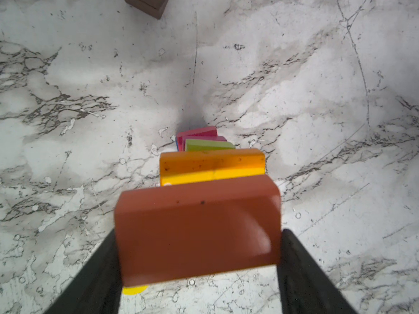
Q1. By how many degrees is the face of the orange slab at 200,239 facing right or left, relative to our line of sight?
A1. Right by 6°.

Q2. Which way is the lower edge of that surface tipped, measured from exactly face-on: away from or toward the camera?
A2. Away.

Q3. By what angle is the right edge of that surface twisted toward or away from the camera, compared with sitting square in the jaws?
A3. Away by 4°.

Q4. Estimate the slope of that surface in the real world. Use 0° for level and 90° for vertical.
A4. 4°.

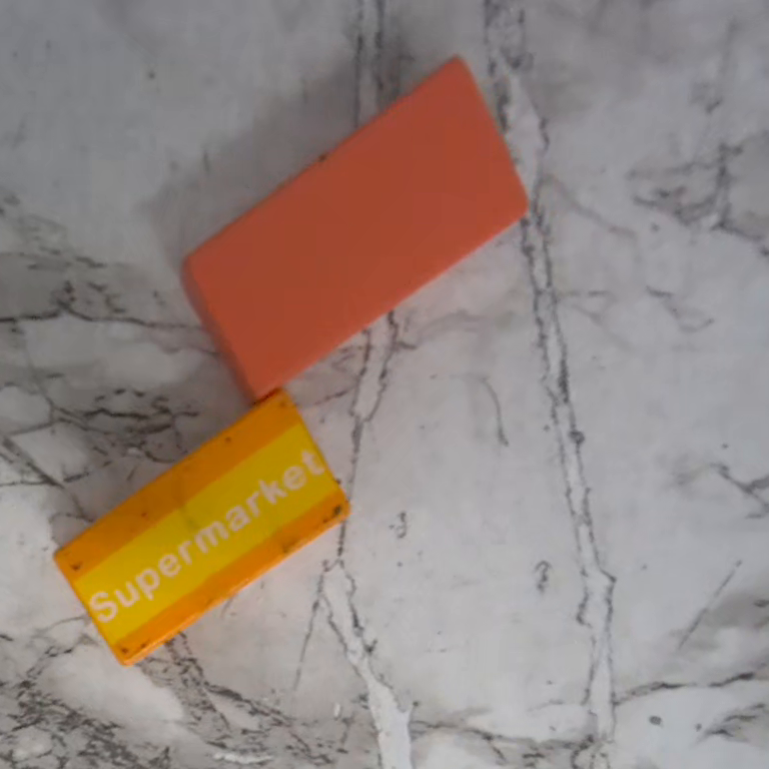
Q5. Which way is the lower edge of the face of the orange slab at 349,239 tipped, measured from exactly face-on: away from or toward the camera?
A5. Toward.

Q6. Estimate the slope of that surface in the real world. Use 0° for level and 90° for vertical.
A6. 1°.

